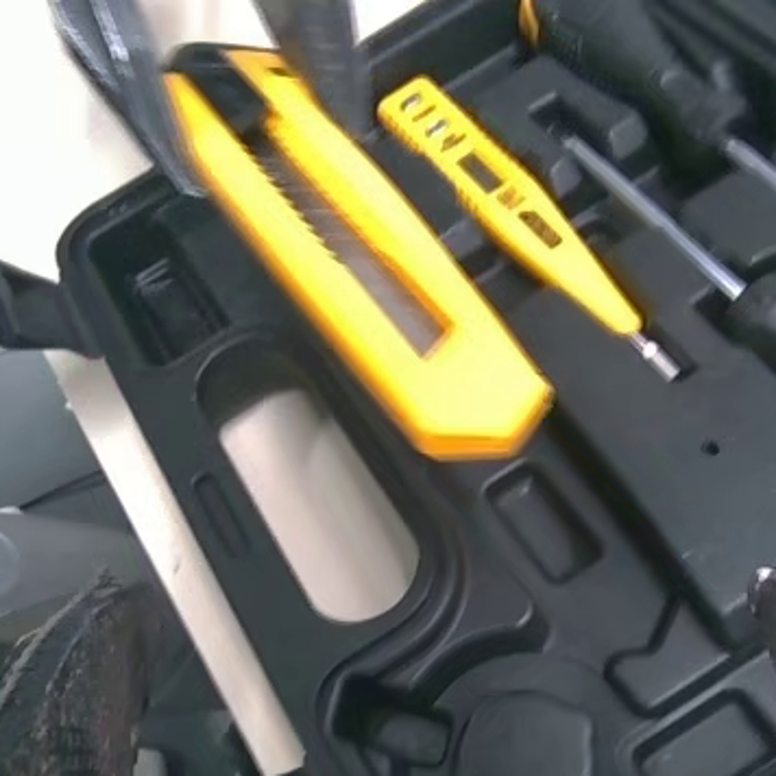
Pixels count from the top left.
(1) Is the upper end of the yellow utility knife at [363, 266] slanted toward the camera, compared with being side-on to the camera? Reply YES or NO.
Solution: NO
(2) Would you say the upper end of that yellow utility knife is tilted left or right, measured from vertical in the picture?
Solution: left
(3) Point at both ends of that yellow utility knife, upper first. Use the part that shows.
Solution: [189, 53] and [515, 452]
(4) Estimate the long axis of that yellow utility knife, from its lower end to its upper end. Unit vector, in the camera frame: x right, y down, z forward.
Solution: x=-0.46, y=-0.62, z=0.63
